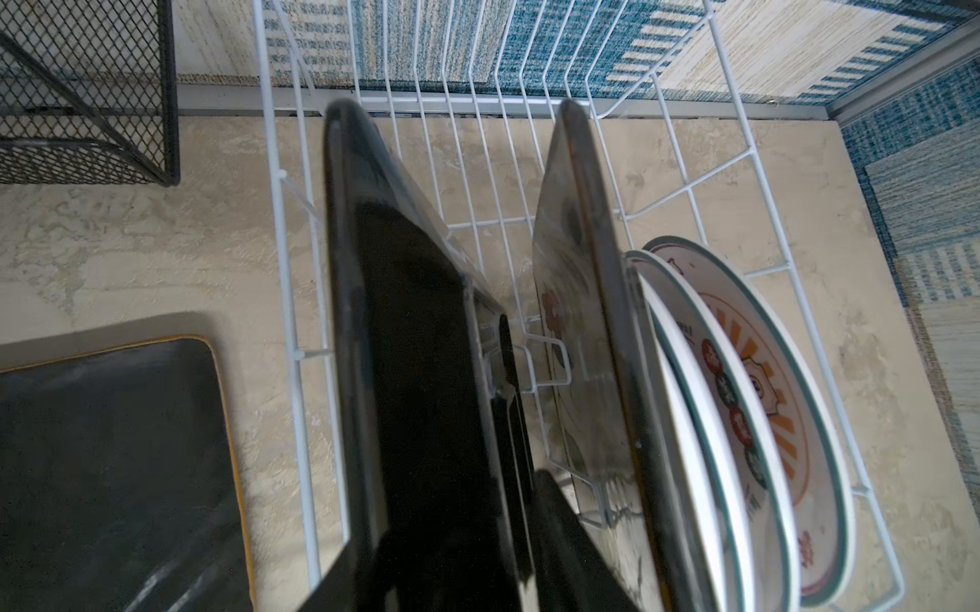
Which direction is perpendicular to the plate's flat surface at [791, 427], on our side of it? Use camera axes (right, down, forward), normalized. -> (-0.98, 0.12, -0.14)
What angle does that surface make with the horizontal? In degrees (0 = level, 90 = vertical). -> 79°
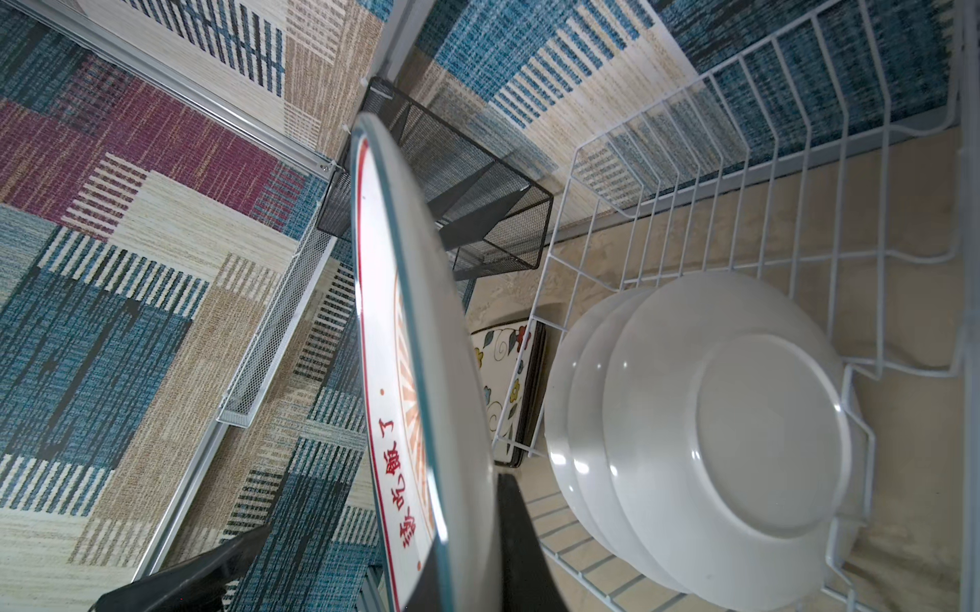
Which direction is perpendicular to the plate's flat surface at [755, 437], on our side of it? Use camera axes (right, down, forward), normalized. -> (0.16, -0.22, -0.96)
